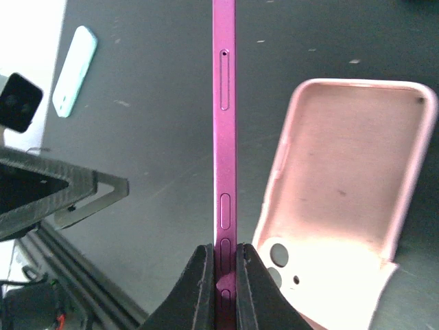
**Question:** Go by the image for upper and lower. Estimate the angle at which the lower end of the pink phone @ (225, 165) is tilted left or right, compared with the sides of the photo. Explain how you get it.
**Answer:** Ends: lower (224, 329); upper (225, 0)
Result: 0 degrees.

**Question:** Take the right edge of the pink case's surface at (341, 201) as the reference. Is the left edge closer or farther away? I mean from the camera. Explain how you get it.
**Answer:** Normal (right, down, forward): x=-0.64, y=-0.12, z=-0.76
Result: Farther away.

